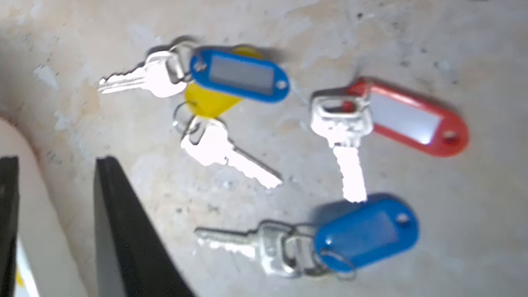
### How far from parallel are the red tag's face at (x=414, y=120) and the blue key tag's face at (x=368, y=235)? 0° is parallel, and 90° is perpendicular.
8°

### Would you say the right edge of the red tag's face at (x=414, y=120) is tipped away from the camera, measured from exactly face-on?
yes

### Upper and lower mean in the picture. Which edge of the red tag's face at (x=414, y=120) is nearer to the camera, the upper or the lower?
upper

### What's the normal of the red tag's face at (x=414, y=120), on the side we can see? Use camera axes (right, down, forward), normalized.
[0.15, 0.35, -0.93]

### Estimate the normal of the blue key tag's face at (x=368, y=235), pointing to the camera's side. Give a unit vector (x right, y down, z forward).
[0.28, 0.31, -0.91]

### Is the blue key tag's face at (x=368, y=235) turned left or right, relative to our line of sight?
right

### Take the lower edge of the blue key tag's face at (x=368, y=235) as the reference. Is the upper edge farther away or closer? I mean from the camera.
closer

